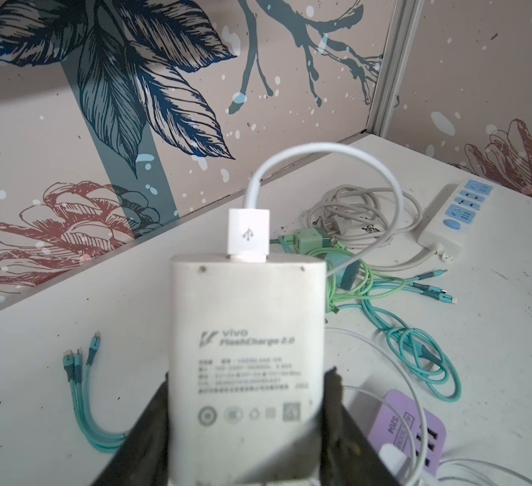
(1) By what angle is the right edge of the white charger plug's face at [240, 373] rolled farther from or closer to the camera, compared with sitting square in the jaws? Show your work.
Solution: Normal (right, down, forward): (0.17, 0.04, -0.98)
Line between the fingertips: (1.00, 0.00, 0.10)
Result: Farther by 5 deg
